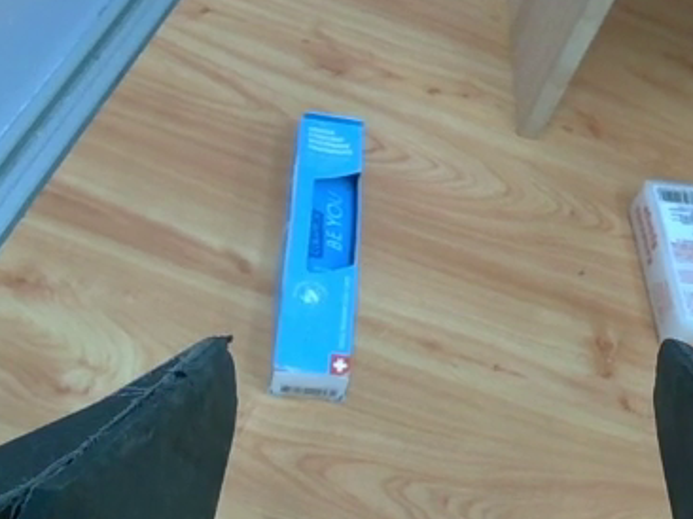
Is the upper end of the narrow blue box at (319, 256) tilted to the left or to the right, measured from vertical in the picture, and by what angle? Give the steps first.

Ends: upper (327, 114); lower (311, 399)
Result: Right by 3°.

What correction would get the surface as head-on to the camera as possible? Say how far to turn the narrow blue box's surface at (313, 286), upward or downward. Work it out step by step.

Normal (right, down, forward): [0.14, -0.55, -0.83]
Result: Turn it down by 31°.

